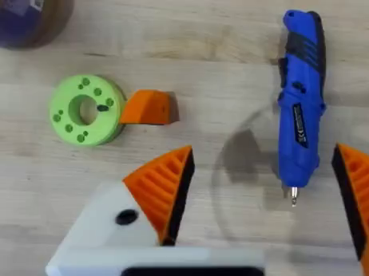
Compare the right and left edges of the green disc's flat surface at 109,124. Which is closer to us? The right edge.
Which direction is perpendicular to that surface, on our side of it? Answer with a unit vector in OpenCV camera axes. x=-0.29, y=0.03, z=-0.96
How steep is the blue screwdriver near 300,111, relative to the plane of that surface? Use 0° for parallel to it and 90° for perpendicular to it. 2°.
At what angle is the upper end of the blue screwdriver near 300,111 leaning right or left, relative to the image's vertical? 5° right.
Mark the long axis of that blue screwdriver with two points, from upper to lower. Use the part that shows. 308,10 and 293,206
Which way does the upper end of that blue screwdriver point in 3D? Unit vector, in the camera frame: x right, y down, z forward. x=0.08, y=-1.00, z=-0.01
